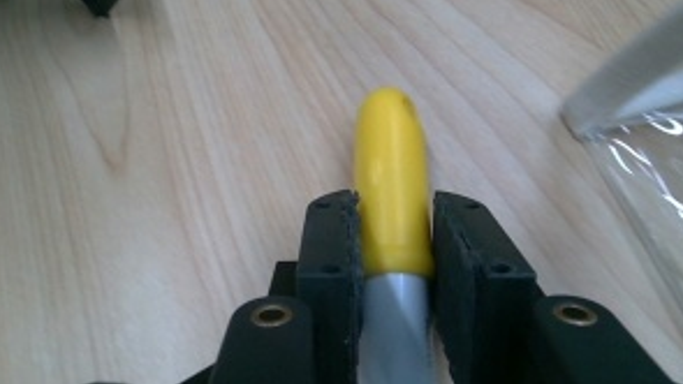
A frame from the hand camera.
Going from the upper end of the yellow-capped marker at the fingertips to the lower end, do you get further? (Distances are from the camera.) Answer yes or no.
No

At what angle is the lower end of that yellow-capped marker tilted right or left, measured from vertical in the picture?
Right by 2°

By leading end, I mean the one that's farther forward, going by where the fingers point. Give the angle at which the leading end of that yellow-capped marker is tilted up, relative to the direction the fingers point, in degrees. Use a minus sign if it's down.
45

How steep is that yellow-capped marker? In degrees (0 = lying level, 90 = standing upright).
1°

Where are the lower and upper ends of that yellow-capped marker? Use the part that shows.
<396, 277> and <388, 88>

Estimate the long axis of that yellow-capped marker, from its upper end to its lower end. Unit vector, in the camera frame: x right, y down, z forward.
(-0.01, 0.88, -0.47)

